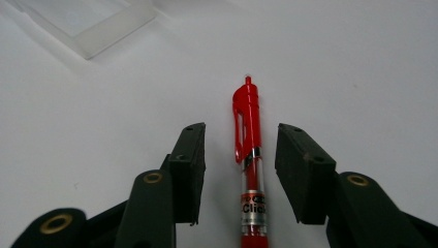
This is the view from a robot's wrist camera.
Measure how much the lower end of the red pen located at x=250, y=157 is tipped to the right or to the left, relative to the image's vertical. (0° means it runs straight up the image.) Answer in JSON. {"direction": "right", "degrees": 4}
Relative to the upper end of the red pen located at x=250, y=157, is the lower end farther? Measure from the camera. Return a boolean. false
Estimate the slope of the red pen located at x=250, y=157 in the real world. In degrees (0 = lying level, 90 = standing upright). 1°
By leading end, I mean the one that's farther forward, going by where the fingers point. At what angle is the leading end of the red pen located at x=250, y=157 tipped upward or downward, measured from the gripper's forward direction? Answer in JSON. {"direction": "up", "degrees": 43}
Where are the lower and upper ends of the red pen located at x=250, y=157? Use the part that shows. x=256, y=247 and x=244, y=77
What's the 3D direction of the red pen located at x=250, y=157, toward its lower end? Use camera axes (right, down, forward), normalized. x=0.00, y=0.86, z=-0.50
